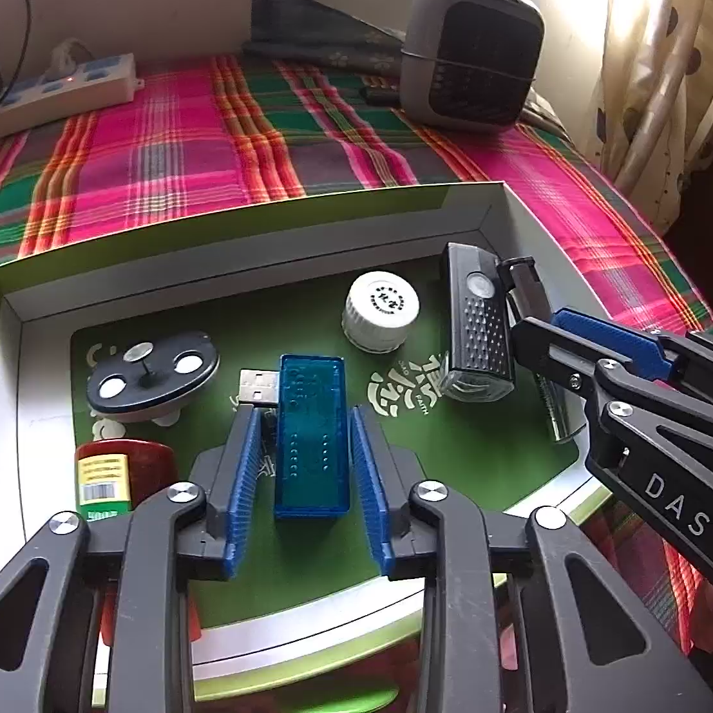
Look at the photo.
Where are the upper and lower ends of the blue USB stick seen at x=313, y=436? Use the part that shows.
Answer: x=311, y=354 and x=314, y=517
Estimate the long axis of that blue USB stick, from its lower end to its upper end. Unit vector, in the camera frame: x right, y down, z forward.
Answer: [-0.07, -0.88, 0.46]
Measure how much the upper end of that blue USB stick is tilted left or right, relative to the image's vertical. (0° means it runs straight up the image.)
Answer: 1 degree left
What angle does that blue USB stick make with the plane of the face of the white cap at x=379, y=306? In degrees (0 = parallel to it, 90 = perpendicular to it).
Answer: 1 degree
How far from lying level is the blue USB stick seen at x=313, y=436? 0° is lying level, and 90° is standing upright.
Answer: 3 degrees
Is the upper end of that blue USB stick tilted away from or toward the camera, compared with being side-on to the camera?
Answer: away
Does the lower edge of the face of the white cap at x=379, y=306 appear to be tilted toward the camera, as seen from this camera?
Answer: yes
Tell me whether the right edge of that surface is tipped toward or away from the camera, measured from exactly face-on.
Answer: away
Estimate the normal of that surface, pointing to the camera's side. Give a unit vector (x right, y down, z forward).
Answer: [0.20, -0.48, -0.86]
